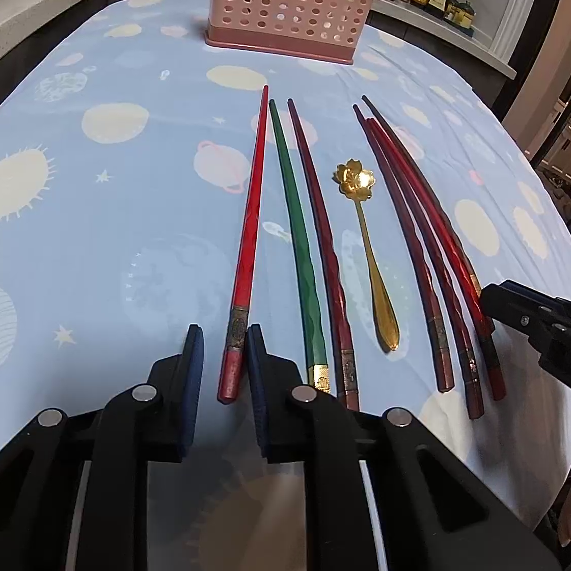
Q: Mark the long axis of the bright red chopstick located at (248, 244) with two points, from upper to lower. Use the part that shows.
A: (265, 85) and (226, 403)
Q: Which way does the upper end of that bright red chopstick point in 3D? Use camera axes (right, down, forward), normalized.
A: x=0.04, y=-0.88, z=0.47
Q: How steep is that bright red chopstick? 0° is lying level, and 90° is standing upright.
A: 0°
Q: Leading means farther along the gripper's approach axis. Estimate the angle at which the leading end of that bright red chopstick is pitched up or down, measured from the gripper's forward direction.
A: 42° up
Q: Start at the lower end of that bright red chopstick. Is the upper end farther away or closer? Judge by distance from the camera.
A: farther away
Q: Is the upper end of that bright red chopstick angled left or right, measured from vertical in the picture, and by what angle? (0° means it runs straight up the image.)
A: 7° right
